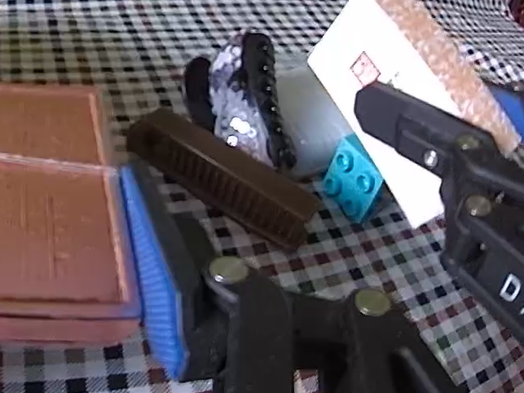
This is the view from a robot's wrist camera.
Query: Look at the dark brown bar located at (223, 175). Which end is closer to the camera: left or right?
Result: the right end
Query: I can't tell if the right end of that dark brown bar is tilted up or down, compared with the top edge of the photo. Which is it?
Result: down
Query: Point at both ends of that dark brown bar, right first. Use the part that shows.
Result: (311, 230) and (135, 119)
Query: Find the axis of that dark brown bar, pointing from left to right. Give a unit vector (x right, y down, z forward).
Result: x=0.83, y=0.52, z=-0.20
